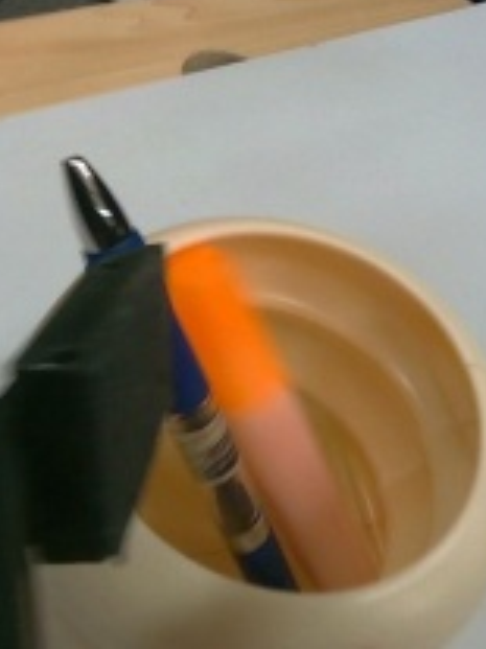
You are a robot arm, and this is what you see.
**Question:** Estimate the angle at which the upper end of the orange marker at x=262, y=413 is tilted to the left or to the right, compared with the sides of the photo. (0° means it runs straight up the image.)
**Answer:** To the left by 25 degrees.

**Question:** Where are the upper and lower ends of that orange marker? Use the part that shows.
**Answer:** x=185, y=248 and x=346, y=593

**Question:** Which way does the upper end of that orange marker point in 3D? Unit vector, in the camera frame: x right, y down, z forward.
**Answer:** x=-0.43, y=-0.91, z=0.00

